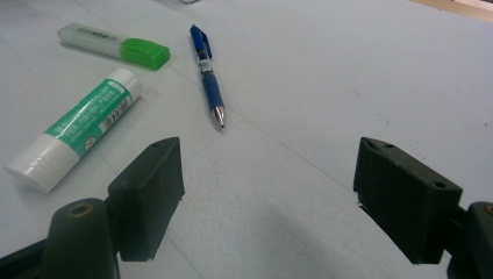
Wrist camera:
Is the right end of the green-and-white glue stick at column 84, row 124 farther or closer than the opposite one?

Farther

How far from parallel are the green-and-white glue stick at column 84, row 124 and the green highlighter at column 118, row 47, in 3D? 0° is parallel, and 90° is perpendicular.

88°

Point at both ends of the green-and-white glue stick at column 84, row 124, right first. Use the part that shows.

column 135, row 76 and column 23, row 182

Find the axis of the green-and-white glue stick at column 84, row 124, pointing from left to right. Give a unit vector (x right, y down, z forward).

x=0.35, y=-0.73, z=0.59

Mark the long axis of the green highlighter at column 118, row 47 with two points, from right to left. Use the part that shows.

column 169, row 61 and column 57, row 29

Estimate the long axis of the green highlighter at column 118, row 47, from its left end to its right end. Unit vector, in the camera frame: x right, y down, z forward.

x=0.92, y=0.32, z=-0.23

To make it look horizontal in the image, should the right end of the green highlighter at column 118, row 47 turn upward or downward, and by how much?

Turn it upward by 16°

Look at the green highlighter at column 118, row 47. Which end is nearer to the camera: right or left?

The right end

